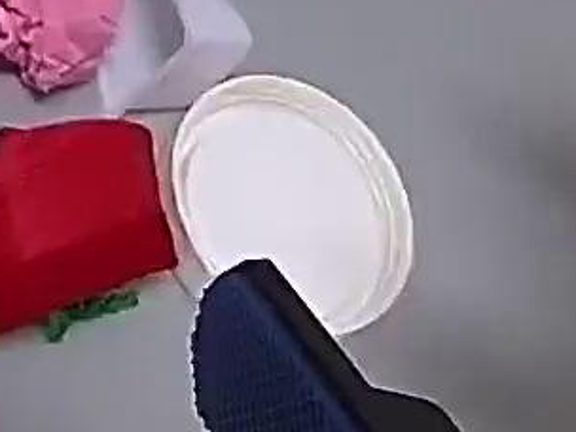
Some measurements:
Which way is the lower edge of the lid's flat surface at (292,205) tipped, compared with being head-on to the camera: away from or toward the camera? toward
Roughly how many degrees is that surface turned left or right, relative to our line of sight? 33° right
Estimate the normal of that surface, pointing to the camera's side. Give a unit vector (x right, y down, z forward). [0.51, -0.35, -0.79]
